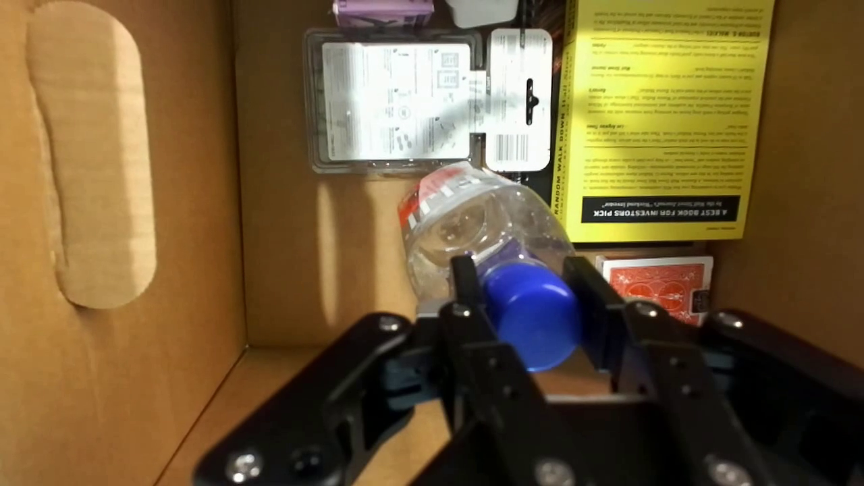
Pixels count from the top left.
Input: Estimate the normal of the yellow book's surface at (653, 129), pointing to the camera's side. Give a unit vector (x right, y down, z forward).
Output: (0.07, 0.20, -0.98)
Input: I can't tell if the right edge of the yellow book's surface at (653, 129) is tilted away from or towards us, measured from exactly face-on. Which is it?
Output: away from us
